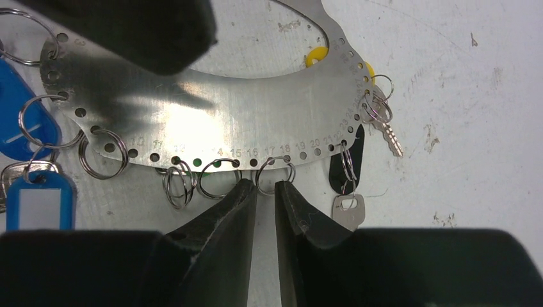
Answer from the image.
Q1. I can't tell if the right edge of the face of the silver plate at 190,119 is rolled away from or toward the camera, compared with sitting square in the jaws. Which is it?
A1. Away.

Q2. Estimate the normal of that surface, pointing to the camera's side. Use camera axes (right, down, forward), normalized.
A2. x=0.36, y=-0.02, z=-0.93

